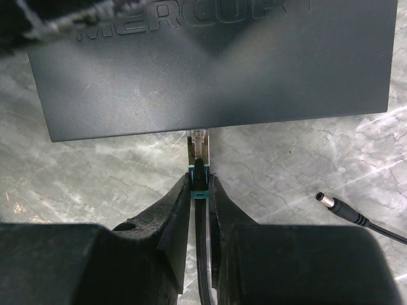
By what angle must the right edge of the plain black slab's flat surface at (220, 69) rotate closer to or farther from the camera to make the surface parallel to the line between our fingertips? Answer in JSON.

{"turn": "farther", "degrees": 2}

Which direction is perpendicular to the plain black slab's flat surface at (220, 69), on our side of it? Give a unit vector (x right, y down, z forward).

(-0.06, 0.29, -0.96)

